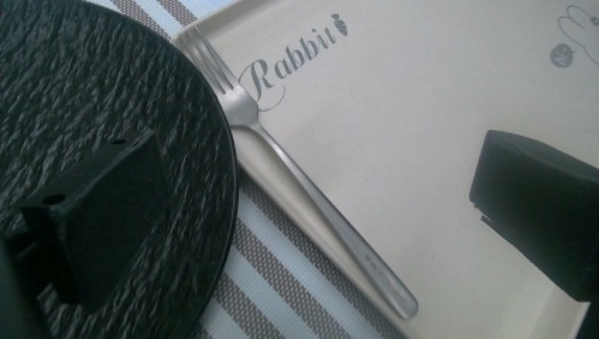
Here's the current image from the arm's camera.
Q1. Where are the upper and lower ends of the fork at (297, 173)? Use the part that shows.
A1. (180, 33) and (414, 314)

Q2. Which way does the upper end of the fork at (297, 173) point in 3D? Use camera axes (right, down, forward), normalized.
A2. [-0.63, -0.75, 0.18]

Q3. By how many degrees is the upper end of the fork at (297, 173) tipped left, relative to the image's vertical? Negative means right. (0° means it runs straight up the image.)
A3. 40

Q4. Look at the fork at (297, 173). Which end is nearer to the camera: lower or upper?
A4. The lower end.

